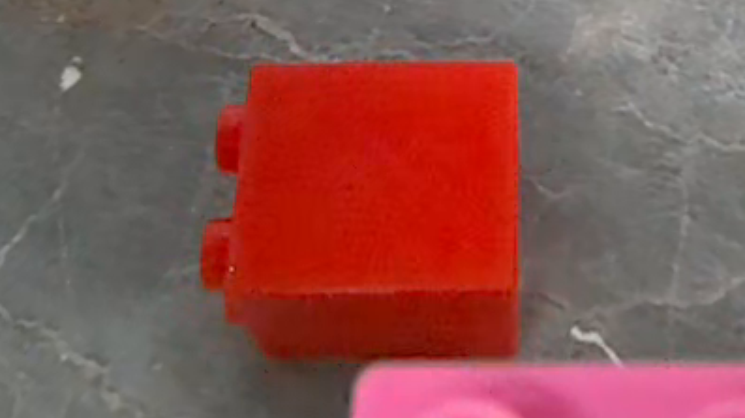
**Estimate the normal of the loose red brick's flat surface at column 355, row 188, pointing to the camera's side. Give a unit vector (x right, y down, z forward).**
[-0.12, -0.34, -0.93]

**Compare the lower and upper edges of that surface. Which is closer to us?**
The lower edge

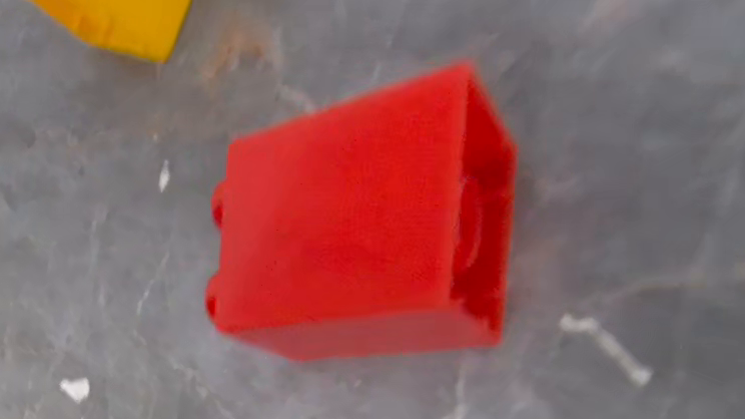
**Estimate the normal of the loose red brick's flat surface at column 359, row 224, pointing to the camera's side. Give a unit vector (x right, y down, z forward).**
[-0.37, -0.32, -0.87]

